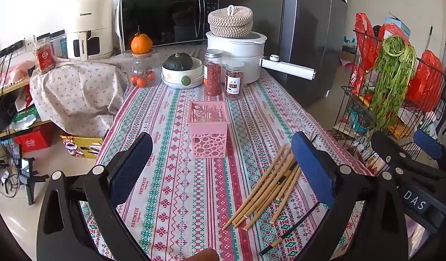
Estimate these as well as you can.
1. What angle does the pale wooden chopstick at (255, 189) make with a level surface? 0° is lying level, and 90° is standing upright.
0°.
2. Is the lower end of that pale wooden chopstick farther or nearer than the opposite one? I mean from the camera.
Nearer.
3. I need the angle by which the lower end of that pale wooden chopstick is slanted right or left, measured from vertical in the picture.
36° left.
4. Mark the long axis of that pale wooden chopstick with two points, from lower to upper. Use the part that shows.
(222, 229) and (284, 144)
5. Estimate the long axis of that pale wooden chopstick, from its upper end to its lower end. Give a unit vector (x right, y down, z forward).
(-0.60, 0.51, -0.62)
